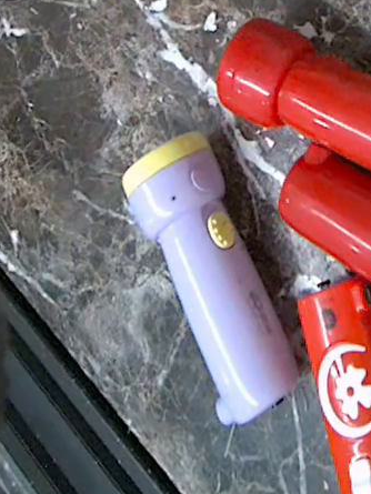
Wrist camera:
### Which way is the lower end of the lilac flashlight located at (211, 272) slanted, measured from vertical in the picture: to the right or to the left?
right

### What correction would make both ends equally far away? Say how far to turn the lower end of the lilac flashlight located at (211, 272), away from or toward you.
0°

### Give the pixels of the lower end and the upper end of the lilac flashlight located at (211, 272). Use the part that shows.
(270, 408) and (157, 149)

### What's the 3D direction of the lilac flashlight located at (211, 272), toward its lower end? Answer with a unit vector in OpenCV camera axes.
(0.47, 0.88, -0.04)

